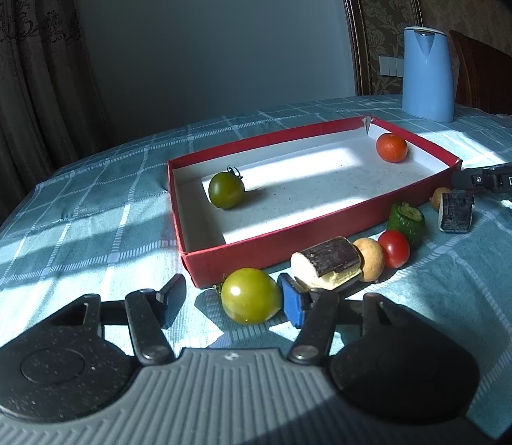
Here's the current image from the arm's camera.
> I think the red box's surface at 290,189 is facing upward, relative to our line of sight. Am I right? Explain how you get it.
Normal (right, down, forward): x=-0.11, y=-0.79, z=-0.61
Result: Yes
